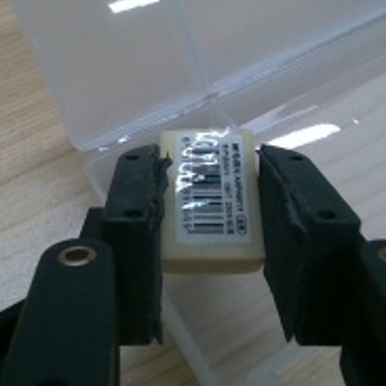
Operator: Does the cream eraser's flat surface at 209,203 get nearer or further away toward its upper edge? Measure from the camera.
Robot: Further away.
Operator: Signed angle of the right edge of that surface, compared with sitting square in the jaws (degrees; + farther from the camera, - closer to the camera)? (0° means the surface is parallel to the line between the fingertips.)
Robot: 1
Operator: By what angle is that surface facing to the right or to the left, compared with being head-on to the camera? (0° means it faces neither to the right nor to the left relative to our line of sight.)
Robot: To the right by 7 deg.
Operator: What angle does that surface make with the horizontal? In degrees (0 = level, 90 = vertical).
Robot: 1 deg.
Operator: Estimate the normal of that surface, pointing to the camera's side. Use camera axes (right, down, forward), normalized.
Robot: [0.07, -0.46, -0.88]
